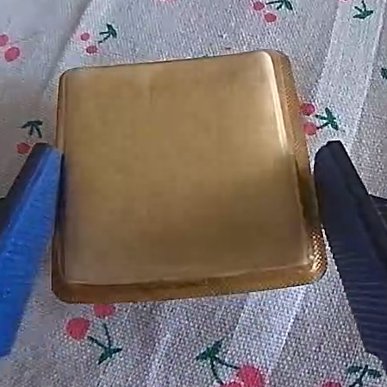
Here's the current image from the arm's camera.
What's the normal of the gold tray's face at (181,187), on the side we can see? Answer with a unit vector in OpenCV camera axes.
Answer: [-0.06, -0.29, -0.96]
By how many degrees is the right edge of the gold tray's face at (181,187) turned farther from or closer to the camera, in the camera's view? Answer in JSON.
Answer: {"direction": "closer", "degrees": 5}
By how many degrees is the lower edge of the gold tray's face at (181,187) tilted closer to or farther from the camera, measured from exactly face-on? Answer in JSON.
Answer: {"direction": "closer", "degrees": 17}
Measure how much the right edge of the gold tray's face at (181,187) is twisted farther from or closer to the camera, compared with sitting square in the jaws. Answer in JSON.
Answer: {"direction": "closer", "degrees": 3}
